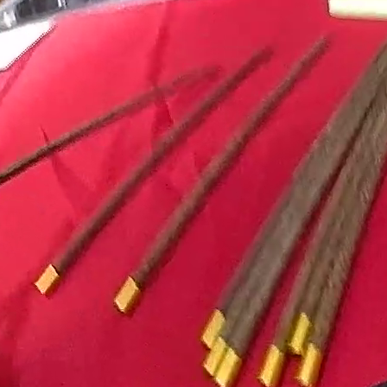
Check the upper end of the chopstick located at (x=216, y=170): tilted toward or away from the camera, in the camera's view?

away

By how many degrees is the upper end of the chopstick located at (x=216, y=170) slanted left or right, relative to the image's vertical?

37° right

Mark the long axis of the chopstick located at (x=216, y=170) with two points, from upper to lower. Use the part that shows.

(x=326, y=38) and (x=119, y=311)

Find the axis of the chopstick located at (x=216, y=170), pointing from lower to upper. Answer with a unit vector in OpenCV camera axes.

[0.55, -0.69, 0.47]

